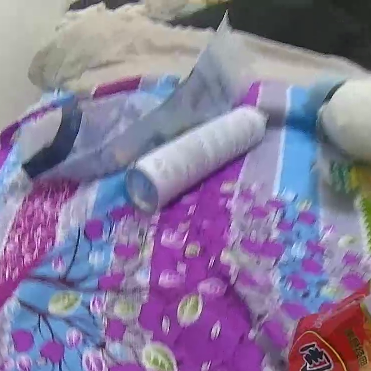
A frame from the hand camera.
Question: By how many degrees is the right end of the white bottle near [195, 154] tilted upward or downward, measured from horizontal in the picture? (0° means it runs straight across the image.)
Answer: 32° up.

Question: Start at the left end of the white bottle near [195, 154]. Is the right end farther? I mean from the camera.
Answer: Yep.

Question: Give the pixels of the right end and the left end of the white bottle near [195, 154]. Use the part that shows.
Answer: [264, 114] and [130, 199]

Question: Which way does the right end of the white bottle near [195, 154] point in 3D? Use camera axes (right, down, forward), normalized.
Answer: x=0.66, y=-0.46, z=0.60

